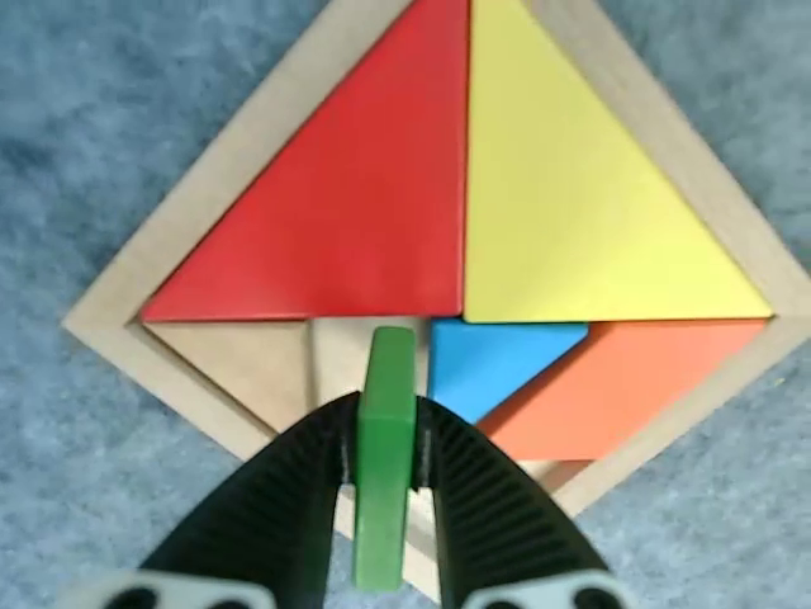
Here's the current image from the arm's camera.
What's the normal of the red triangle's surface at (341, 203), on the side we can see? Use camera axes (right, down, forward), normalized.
(0.00, 0.33, -0.95)
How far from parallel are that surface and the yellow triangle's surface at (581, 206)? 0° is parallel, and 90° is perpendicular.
1°
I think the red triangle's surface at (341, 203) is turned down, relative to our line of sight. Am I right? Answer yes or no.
yes
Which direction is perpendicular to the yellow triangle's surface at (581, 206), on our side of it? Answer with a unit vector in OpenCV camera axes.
(0.02, 0.32, -0.95)
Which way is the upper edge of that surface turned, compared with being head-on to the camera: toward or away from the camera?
toward
